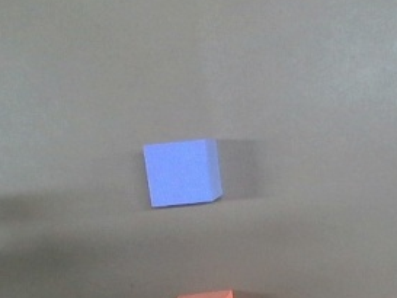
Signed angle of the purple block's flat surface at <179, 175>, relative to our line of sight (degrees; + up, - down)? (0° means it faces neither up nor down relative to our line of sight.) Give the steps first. Normal (right, down, forward): [-0.21, 0.03, -0.98]
Result: -4
